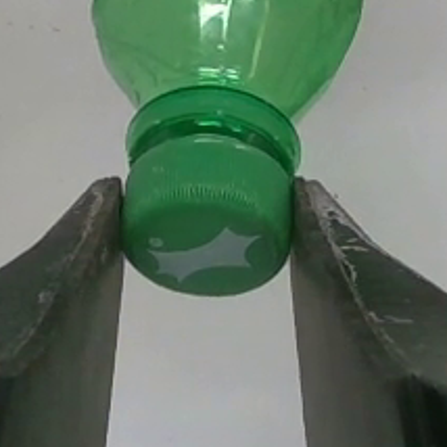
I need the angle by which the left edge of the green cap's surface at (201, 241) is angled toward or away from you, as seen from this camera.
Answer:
2° away
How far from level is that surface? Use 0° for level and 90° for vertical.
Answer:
37°
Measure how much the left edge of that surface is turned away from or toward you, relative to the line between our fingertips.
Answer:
1° away
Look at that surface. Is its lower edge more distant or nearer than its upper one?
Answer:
More distant
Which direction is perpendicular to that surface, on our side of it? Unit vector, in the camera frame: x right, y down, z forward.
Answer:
x=-0.01, y=0.69, z=-0.73
